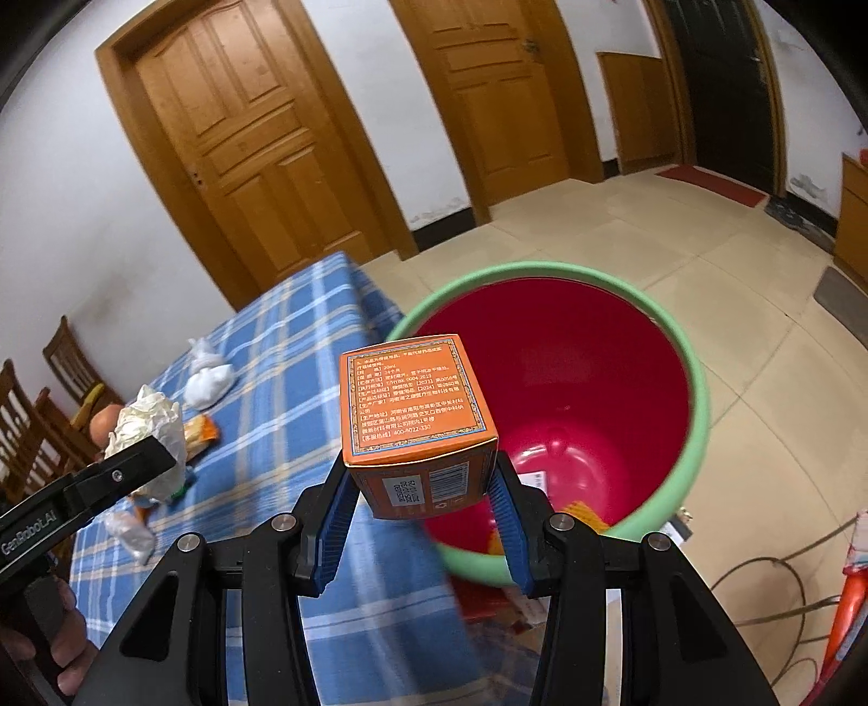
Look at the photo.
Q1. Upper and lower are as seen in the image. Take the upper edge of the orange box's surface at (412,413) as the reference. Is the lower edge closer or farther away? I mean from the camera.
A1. Closer

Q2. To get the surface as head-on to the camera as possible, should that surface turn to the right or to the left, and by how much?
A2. Turn it right by 4 degrees

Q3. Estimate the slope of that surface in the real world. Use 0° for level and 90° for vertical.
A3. 19 degrees

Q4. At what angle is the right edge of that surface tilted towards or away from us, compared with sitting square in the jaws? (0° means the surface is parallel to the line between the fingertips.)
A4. Towards by 2 degrees

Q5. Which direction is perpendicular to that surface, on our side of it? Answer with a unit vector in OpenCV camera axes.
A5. [-0.01, -0.70, -0.72]

